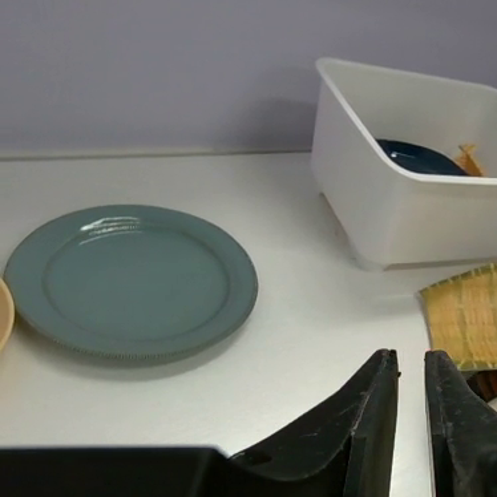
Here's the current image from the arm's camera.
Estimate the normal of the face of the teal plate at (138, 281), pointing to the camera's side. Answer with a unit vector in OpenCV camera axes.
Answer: x=0.15, y=-0.73, z=-0.66
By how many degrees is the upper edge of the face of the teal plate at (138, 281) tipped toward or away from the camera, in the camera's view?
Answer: 44 deg away from the camera.
